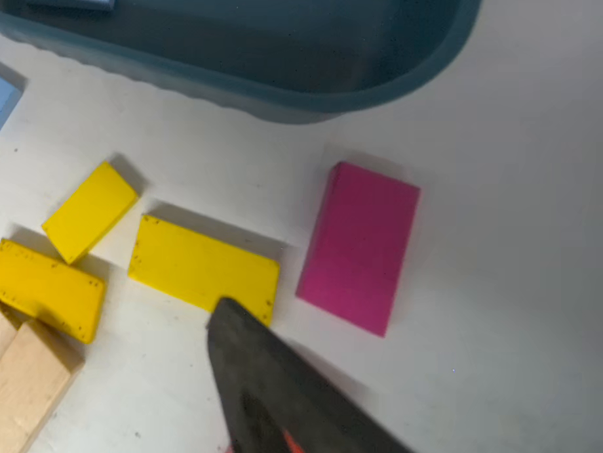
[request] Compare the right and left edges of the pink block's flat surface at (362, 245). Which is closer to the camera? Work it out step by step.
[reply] Normal (right, down, forward): x=0.20, y=-0.04, z=-0.98
Result: left
